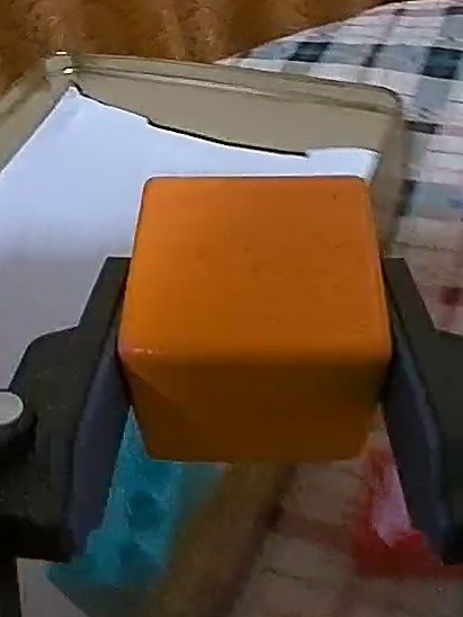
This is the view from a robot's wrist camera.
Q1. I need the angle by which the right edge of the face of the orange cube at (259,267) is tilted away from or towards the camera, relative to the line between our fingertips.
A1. 0°

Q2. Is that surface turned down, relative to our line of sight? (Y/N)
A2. N

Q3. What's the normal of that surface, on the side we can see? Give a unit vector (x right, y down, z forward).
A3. x=-0.02, y=-0.54, z=-0.84

